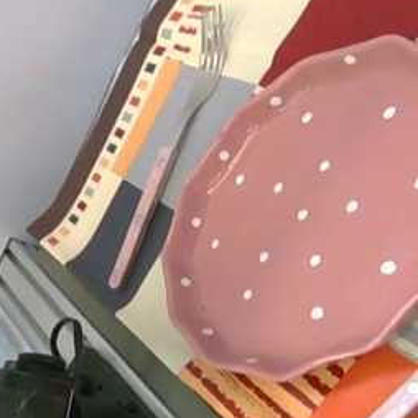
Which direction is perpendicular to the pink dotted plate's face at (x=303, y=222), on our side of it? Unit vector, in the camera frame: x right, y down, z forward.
(-0.67, -0.31, -0.67)
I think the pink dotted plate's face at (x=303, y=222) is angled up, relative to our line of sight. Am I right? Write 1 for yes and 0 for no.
1
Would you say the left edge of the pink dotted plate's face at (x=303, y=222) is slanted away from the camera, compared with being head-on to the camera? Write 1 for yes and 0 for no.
1
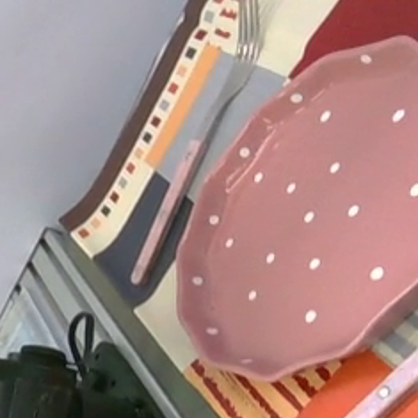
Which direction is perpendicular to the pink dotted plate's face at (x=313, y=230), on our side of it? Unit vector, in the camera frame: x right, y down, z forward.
(-0.75, -0.30, -0.58)
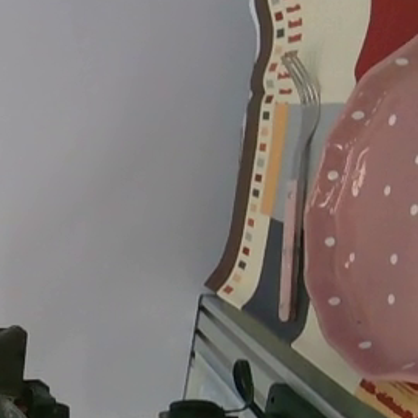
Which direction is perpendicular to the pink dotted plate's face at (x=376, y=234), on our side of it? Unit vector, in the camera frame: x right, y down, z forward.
(-0.93, -0.05, -0.35)
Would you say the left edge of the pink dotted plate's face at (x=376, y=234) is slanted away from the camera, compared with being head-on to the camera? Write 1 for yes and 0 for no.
1
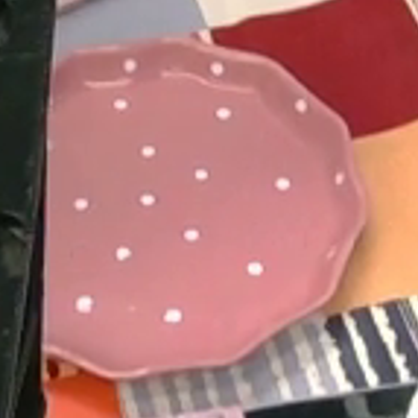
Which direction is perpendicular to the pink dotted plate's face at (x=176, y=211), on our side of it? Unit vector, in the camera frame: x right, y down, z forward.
(0.01, -0.58, -0.81)
